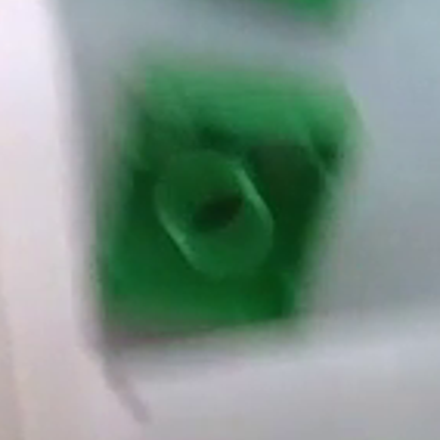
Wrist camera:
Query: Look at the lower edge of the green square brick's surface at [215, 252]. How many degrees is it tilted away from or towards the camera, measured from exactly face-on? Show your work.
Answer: Normal (right, down, forward): x=0.00, y=0.04, z=-1.00
Result: 4 degrees away
